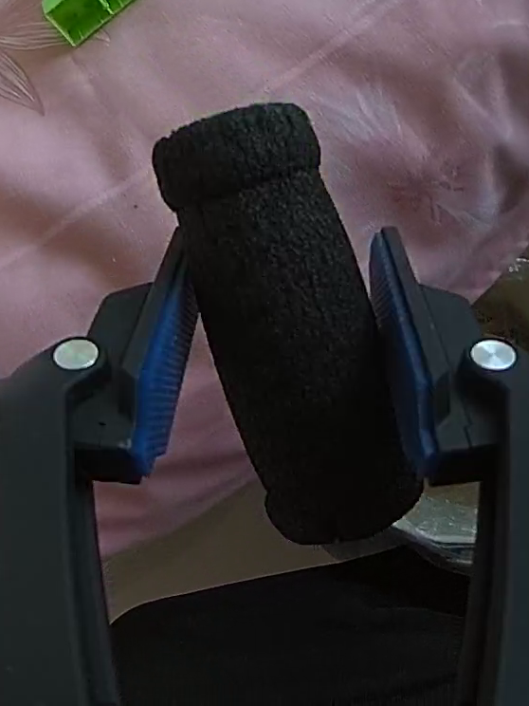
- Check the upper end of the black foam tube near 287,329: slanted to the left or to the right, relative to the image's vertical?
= left
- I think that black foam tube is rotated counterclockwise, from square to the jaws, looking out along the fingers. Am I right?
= yes
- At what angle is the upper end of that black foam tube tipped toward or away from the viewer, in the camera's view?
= toward by 9 degrees
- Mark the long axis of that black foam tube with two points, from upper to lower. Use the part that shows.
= 220,114 and 360,539
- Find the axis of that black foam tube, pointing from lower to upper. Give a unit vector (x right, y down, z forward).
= (-0.30, -0.94, -0.16)
